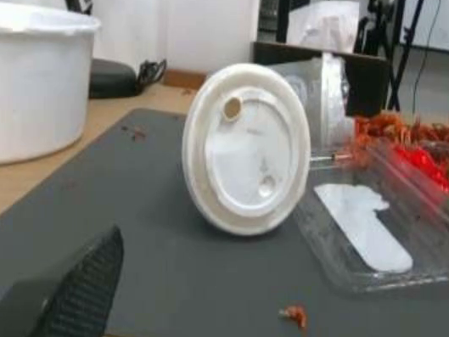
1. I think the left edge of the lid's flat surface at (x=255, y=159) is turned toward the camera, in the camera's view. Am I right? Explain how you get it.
Normal (right, down, forward): [0.16, 0.09, -0.98]
Result: yep
